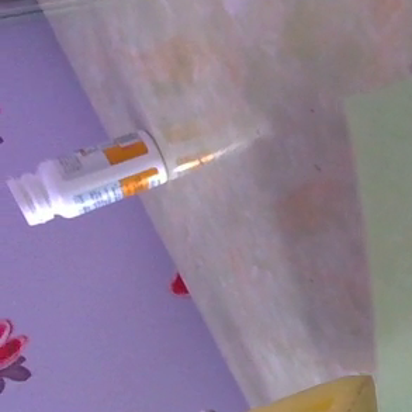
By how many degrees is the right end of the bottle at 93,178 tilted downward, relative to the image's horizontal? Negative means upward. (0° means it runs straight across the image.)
-20
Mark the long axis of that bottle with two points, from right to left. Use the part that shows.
159,153 and 18,205
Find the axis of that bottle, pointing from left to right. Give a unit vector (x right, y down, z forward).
x=0.89, y=-0.42, z=0.20
